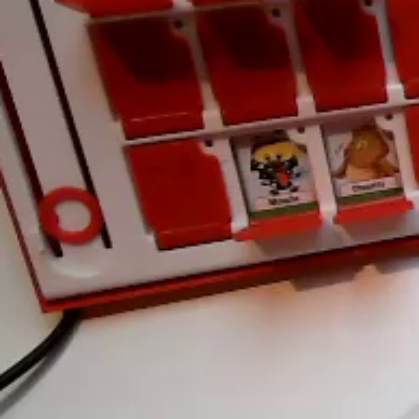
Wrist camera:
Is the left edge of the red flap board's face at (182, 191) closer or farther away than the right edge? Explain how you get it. Normal (right, down, forward): [-0.15, 0.20, -0.97]
Result: Farther away.
